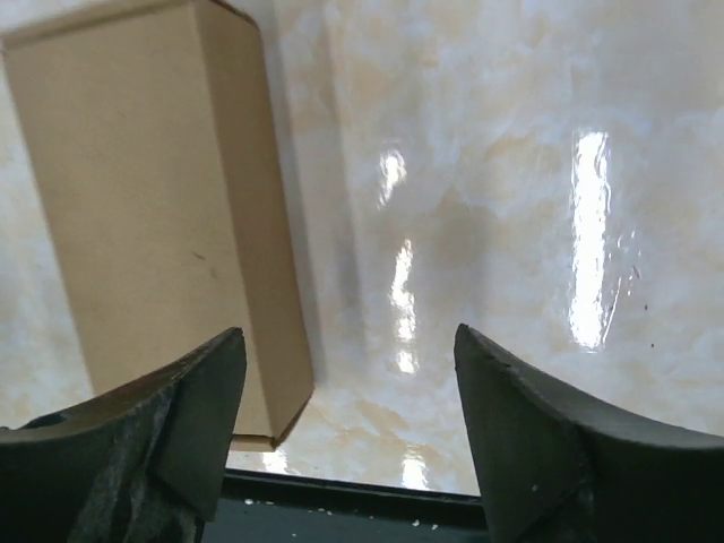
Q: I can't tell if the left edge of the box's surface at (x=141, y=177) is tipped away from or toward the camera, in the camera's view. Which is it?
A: Away
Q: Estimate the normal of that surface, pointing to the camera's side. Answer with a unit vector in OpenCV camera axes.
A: (-0.24, 0.24, -0.94)
